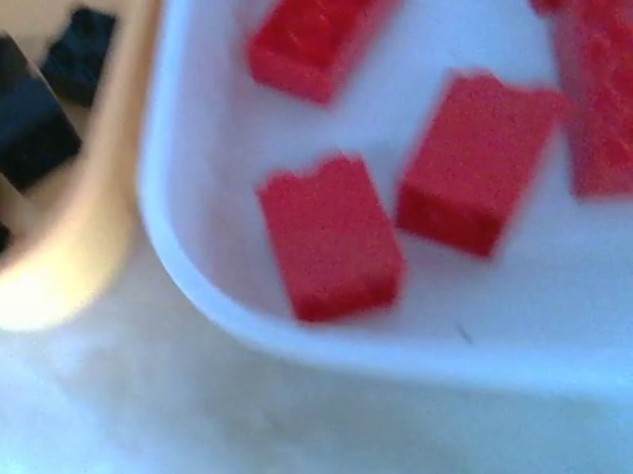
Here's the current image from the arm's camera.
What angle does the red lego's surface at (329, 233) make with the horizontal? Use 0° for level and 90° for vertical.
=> 1 deg
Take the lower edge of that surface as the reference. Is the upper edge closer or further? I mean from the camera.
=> Further
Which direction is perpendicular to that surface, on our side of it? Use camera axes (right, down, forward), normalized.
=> (-0.03, -0.40, -0.92)
